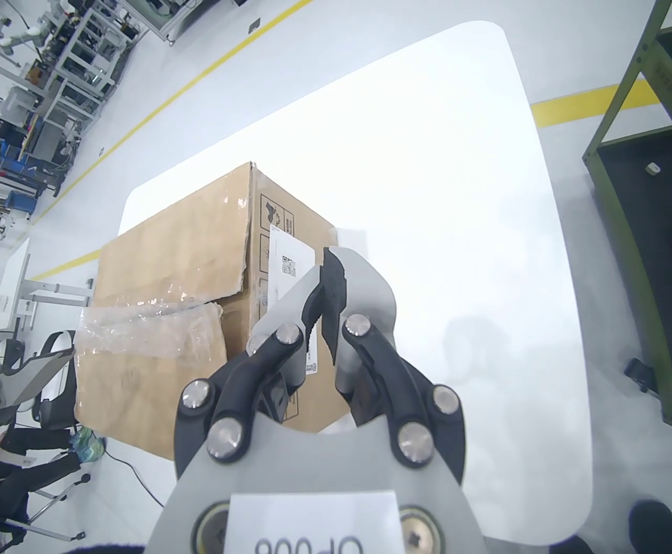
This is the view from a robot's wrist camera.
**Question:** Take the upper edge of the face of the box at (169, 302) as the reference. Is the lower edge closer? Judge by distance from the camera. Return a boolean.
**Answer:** True

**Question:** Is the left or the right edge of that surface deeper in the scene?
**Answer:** Left.

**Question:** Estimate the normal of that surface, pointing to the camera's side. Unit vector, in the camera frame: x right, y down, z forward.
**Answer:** x=-0.48, y=-0.21, z=-0.85

